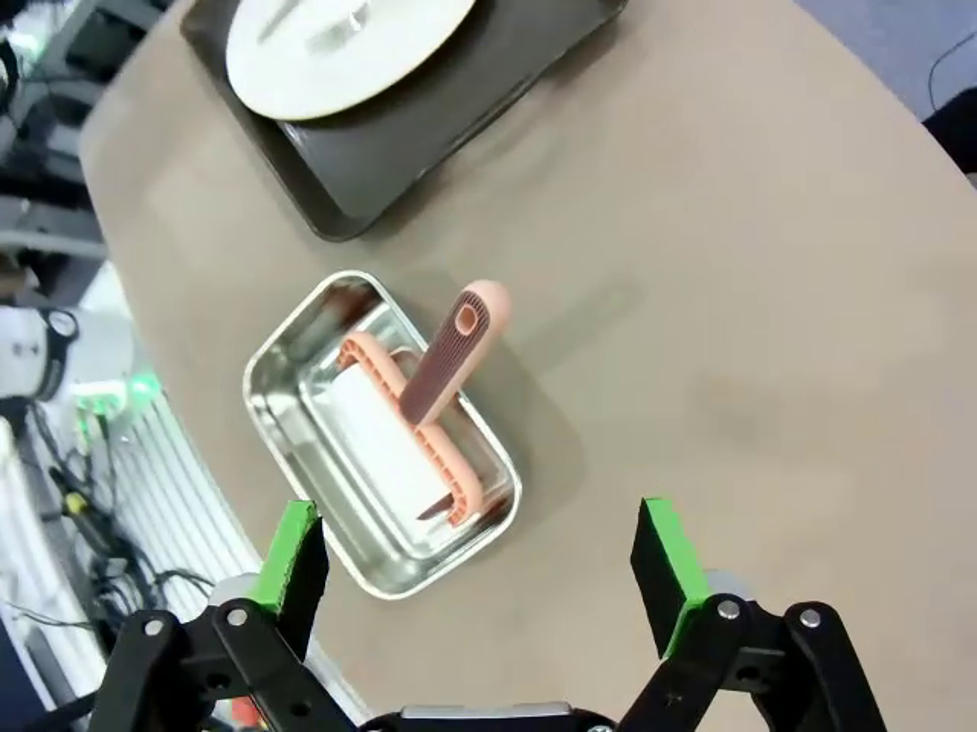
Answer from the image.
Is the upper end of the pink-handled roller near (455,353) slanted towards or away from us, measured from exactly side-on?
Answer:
towards us
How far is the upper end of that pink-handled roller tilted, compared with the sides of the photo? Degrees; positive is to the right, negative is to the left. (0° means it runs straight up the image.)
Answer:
34
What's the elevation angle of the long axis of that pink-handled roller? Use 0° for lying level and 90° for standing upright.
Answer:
36 degrees
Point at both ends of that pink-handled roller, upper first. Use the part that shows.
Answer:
(502,285) and (408,421)
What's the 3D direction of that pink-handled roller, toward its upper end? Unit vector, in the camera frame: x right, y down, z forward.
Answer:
(0.42, -0.53, -0.74)
